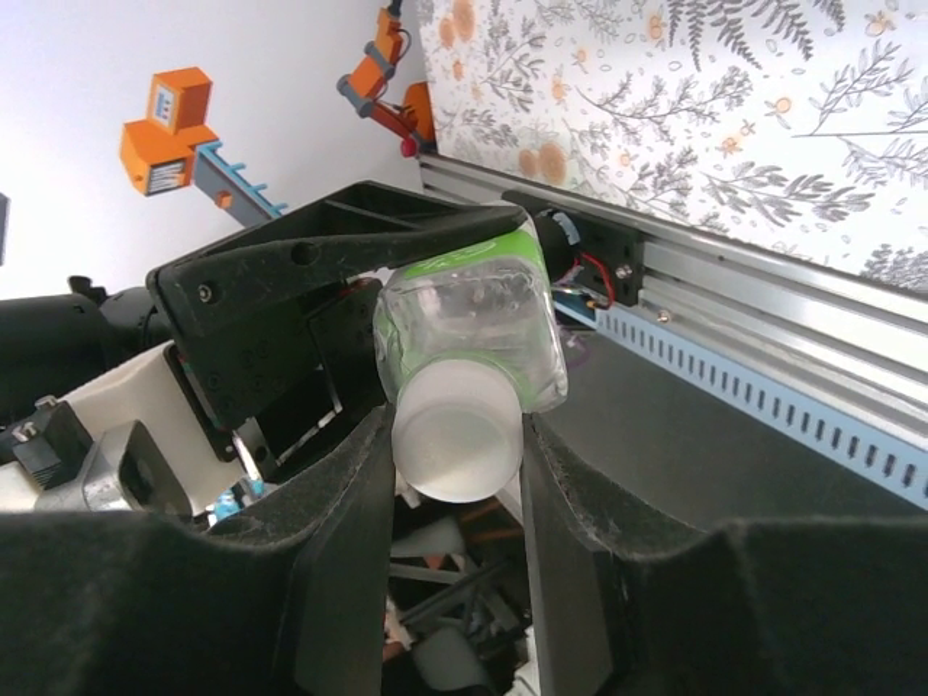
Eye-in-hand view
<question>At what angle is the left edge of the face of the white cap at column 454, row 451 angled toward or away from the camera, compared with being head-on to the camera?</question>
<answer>3 degrees toward the camera</answer>
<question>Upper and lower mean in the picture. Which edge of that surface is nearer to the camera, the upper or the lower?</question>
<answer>the upper edge</answer>
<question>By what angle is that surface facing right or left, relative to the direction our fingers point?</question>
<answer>4 degrees right</answer>
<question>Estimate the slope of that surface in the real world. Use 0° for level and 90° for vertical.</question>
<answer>66 degrees</answer>
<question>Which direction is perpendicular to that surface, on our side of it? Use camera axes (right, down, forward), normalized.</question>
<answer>(0.05, 0.29, -0.96)</answer>
